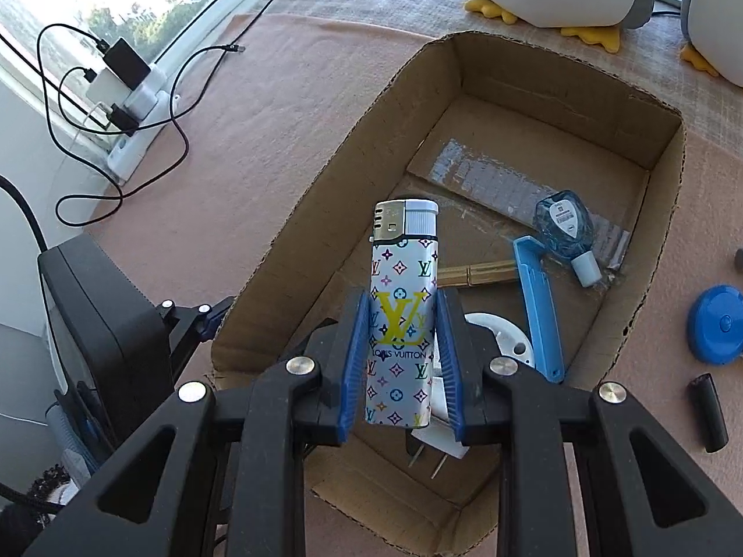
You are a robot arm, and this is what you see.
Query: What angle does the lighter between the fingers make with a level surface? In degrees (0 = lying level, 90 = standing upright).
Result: 10 degrees.
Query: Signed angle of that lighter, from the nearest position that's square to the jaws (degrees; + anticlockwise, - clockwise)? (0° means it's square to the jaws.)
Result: -4
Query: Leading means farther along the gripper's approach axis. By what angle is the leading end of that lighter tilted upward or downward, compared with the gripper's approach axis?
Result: 61 degrees upward.
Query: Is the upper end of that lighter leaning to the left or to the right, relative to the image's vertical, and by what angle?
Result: 3 degrees to the right.
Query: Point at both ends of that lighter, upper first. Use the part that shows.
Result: (408, 198) and (395, 427)
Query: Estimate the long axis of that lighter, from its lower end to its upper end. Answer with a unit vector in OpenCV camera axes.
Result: [0.07, -1.00, 0.03]
